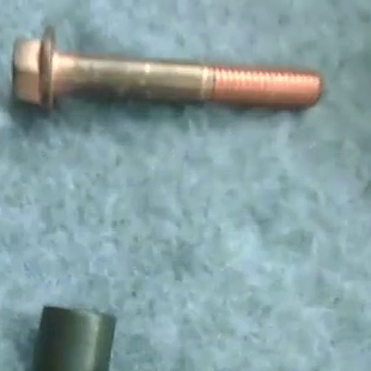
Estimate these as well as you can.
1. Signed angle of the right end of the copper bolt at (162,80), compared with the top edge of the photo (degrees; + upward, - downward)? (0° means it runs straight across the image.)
-4
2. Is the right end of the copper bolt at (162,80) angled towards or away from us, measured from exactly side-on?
away
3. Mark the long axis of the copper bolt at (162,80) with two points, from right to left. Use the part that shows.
(321,91) and (13,71)
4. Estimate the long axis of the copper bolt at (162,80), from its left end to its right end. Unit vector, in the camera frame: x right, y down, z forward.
x=0.97, y=0.08, z=0.21
